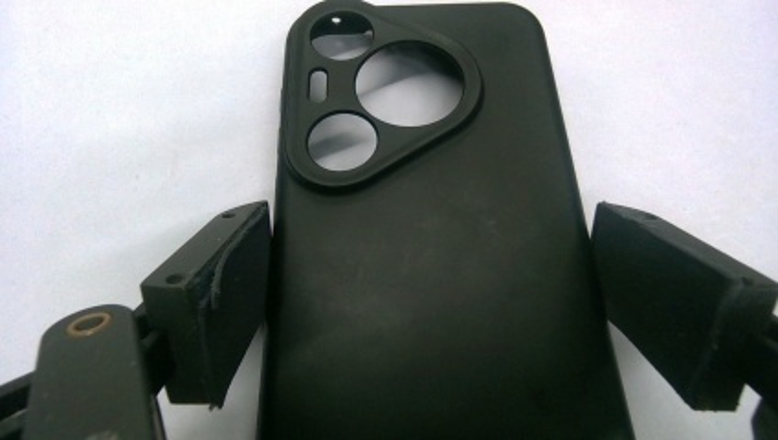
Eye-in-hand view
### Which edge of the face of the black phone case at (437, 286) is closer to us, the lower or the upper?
The lower edge.

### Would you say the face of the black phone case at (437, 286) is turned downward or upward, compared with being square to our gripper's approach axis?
Upward.

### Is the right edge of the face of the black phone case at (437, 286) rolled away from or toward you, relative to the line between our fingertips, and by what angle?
1 degree toward me.

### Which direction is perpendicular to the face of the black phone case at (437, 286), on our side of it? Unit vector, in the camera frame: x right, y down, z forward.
(-0.01, -0.34, -0.94)

